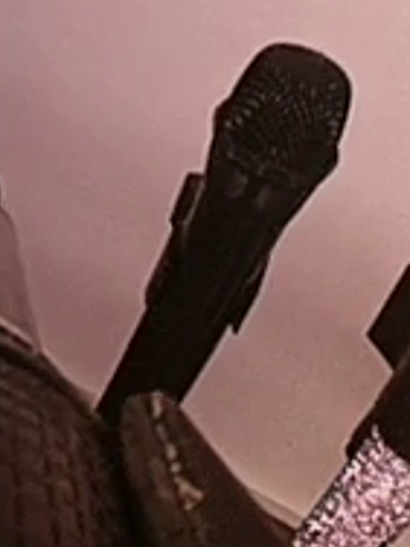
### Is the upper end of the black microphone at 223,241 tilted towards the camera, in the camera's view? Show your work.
Ends: upper 314,50; lower 120,426
Axis, lower to upper (right, down, forward): [0.36, -0.71, -0.61]
Result: yes

